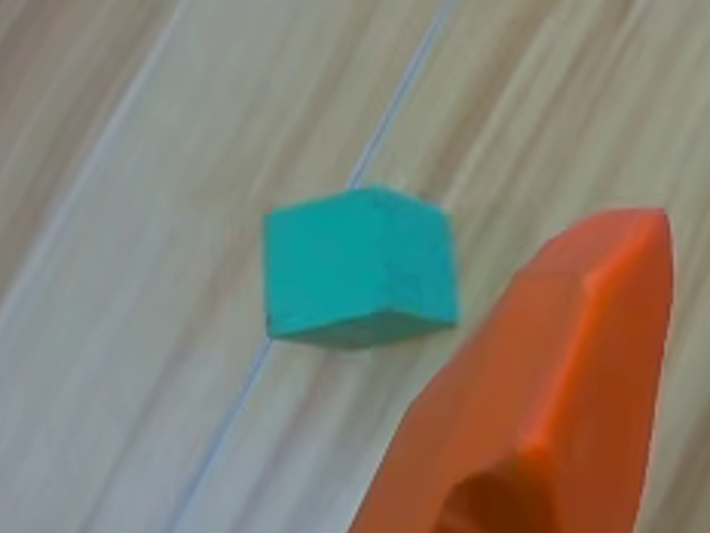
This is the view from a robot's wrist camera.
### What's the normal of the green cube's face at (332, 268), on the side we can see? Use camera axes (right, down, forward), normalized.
x=-0.57, y=-0.17, z=-0.80

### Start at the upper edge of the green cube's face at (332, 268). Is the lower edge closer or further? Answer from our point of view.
closer

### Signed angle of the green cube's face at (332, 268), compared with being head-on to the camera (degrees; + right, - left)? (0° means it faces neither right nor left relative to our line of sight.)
-36

